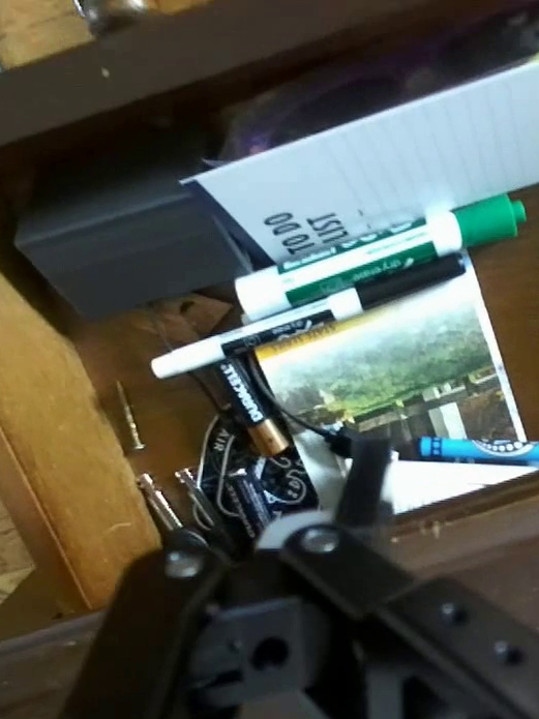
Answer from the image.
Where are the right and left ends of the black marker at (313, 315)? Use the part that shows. (465, 263) and (152, 370)
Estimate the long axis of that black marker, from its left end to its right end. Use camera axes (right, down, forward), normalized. (0.93, -0.33, -0.18)
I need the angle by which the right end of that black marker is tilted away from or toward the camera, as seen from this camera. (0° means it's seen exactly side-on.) Toward the camera by 7°.
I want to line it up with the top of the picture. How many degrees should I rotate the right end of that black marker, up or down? Turn it down by 19°.
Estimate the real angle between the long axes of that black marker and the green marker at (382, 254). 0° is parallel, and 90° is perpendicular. 1°.
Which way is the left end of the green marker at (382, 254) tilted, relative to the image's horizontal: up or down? Down.
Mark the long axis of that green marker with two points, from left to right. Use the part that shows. (239, 301) and (524, 208)
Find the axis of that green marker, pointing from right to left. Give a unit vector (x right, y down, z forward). (-0.93, 0.32, 0.17)
